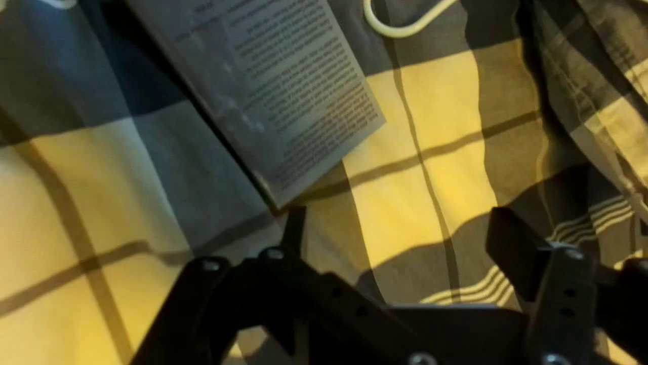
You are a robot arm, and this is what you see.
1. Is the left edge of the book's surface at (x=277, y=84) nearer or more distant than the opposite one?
Nearer
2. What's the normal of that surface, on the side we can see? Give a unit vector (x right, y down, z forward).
[0.56, 0.16, -0.82]
